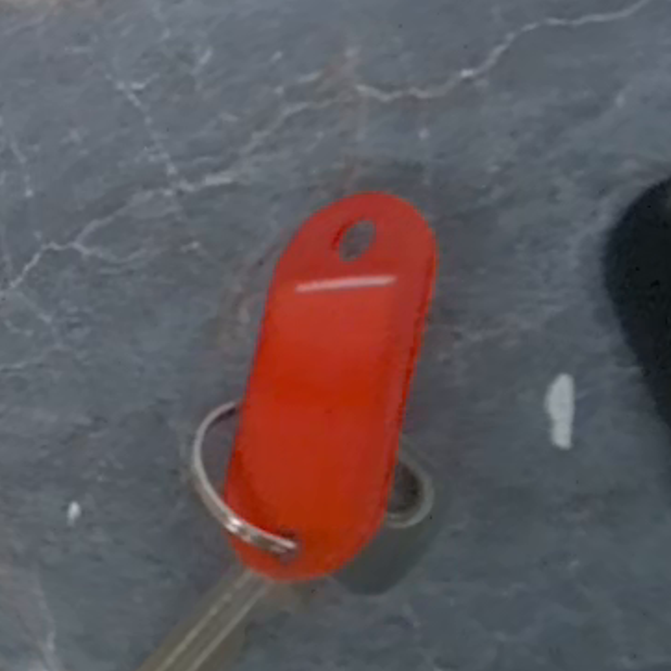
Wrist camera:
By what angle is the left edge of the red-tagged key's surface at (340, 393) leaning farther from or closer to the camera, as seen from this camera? farther by 26°
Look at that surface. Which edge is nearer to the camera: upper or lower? lower
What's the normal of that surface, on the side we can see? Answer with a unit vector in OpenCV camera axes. [-0.41, -0.41, -0.82]
